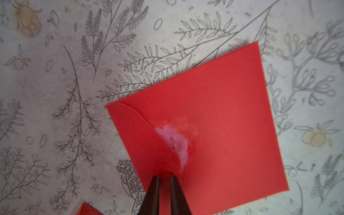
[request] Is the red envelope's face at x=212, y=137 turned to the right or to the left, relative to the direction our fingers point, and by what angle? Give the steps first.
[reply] Normal (right, down, forward): (0.01, 0.13, -0.99)
Fingers: (-0.03, -0.42, 0.91)
Result: 1° left
